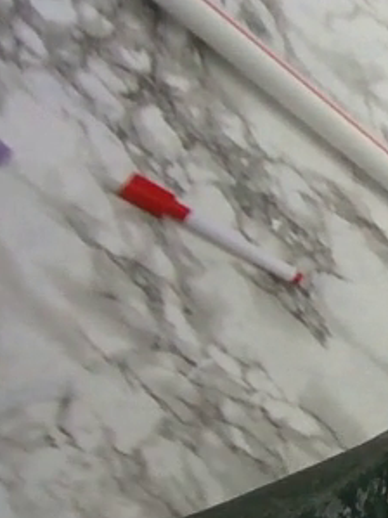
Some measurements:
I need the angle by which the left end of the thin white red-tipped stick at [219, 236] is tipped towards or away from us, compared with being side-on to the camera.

Towards us by 5°.

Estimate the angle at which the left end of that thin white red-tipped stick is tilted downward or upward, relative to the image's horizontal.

Upward by 30°.

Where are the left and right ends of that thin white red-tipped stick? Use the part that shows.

[125, 182] and [302, 284]

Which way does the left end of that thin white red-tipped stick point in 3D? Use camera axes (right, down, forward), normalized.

[-0.83, -0.55, -0.08]

